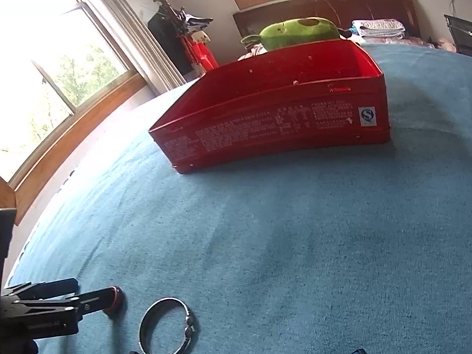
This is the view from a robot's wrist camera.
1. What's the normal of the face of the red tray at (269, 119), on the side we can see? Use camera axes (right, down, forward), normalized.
[-0.23, 0.63, -0.74]
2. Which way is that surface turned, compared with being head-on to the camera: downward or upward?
down
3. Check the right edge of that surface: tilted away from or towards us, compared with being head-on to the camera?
towards
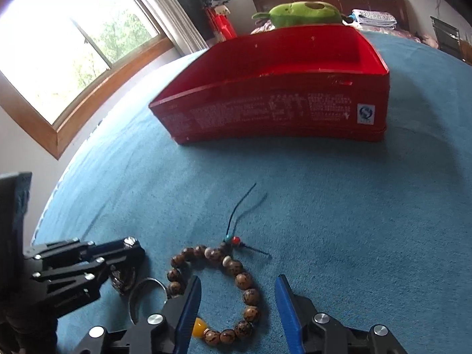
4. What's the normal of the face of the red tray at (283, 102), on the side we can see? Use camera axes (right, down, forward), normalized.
[-0.31, 0.77, -0.55]
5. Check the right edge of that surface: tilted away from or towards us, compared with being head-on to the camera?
towards
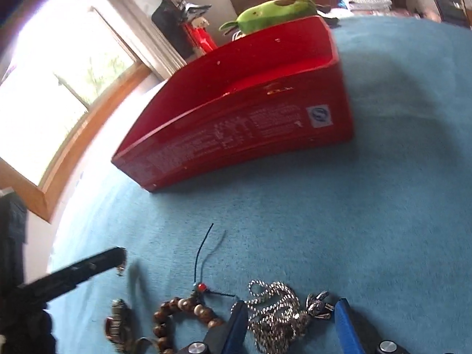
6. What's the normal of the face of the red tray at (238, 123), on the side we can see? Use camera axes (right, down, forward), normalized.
[-0.18, 0.76, -0.63]
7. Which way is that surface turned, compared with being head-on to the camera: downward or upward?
down
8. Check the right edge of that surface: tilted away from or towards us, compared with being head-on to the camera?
towards
